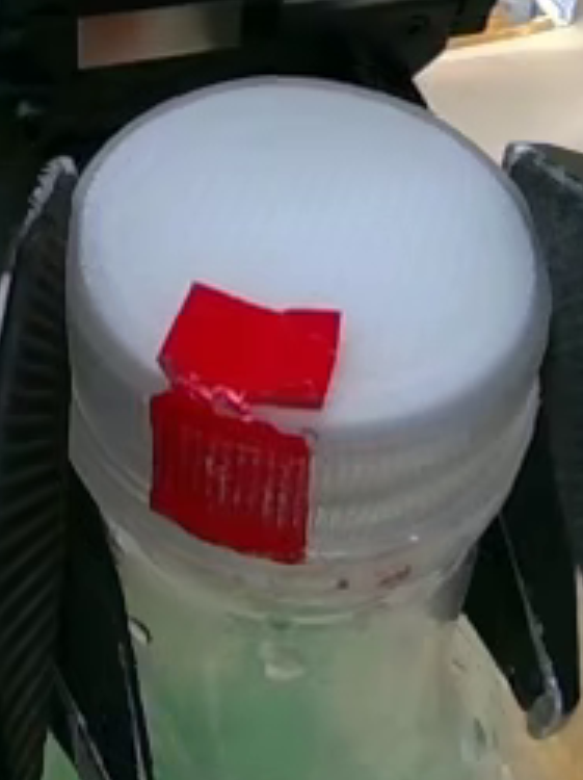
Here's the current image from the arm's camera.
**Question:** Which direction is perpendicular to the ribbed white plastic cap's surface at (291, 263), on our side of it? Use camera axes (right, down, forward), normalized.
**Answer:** (0.04, -0.65, -0.75)

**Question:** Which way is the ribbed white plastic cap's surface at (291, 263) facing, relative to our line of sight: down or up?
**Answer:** Up

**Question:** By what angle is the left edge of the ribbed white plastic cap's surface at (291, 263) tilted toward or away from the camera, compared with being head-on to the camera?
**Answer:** Toward by 3 degrees

